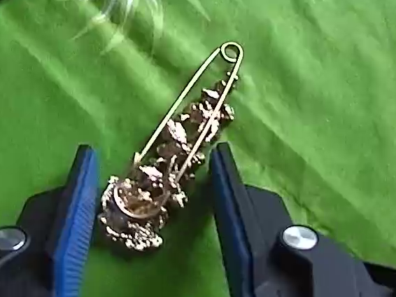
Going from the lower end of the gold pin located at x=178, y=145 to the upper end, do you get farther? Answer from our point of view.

Yes

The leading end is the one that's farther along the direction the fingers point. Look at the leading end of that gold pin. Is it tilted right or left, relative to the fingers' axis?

Right

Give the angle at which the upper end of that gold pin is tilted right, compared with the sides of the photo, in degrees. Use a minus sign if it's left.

31

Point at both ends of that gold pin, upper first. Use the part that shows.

x=236, y=42 and x=117, y=245

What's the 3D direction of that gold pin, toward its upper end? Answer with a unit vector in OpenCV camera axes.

x=0.45, y=-0.82, z=0.36

